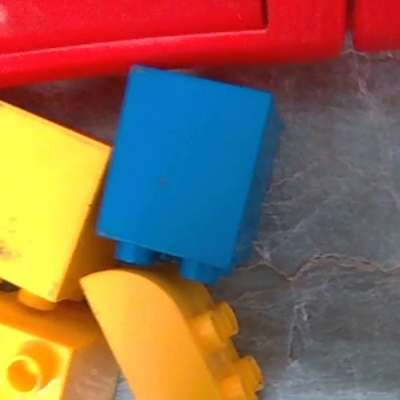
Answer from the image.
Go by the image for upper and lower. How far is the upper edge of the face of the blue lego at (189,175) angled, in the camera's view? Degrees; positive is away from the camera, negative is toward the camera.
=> 6
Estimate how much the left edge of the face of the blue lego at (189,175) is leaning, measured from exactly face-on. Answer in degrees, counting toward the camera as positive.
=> -15
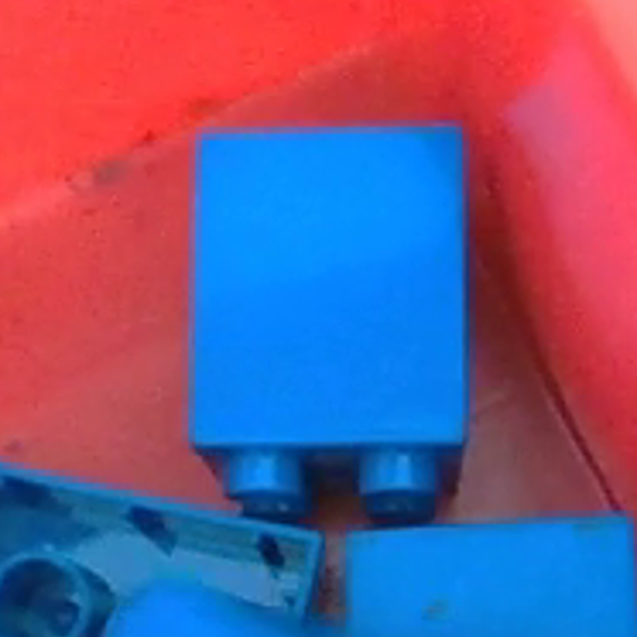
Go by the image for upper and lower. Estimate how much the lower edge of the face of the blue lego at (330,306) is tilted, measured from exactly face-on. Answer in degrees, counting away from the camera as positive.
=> -18
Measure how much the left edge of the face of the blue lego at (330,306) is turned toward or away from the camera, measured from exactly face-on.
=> 6° away
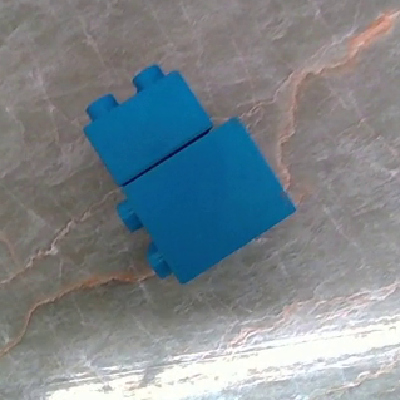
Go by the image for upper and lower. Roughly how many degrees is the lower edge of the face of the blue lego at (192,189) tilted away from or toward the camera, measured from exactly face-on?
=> 2° away
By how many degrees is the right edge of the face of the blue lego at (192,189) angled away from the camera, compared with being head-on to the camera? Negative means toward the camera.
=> 2
